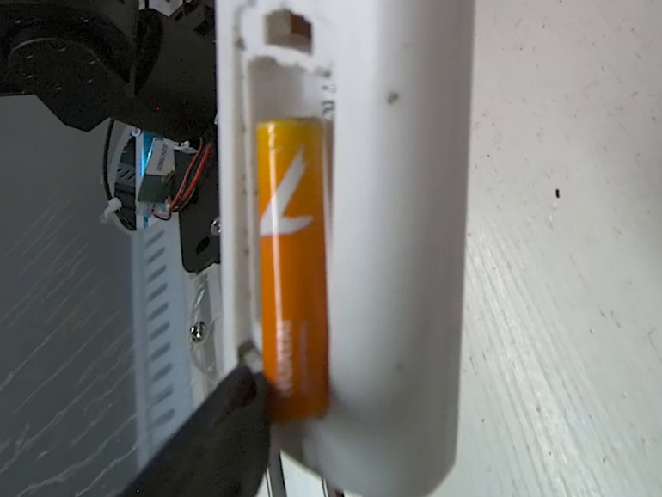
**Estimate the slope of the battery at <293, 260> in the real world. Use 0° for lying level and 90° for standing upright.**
27 degrees

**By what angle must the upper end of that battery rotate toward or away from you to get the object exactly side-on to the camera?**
turn it away from me by 21 degrees

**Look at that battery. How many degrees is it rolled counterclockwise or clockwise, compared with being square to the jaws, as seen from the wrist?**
CCW by 1 degree

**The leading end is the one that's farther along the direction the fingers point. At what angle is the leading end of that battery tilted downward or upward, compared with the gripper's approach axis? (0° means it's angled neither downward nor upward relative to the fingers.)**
up by 67 degrees

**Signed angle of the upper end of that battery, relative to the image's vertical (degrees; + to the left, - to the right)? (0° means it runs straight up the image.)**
2

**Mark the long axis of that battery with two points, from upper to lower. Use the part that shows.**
<289, 119> and <299, 421>

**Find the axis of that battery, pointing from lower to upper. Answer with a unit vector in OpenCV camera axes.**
x=-0.06, y=-0.94, z=-0.33

